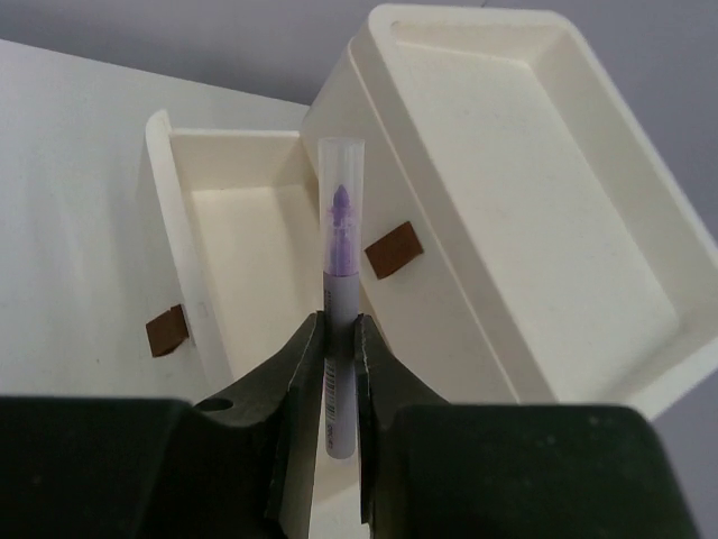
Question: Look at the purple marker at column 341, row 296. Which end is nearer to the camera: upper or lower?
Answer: The upper end

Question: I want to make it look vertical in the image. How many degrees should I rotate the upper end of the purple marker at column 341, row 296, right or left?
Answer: Turn it 1 deg left

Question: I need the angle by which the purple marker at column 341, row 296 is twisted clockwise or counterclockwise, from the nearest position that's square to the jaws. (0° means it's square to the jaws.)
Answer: 1 deg clockwise

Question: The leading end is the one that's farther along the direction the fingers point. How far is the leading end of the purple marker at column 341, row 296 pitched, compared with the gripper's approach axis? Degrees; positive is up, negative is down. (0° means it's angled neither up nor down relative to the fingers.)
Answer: 61

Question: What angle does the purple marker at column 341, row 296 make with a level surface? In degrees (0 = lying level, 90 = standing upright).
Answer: 42 deg

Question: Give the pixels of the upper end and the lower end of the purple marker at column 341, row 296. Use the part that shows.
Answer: column 342, row 138 and column 339, row 458

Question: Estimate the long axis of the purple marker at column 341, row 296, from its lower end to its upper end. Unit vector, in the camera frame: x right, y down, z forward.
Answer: x=0.03, y=-0.93, z=-0.36

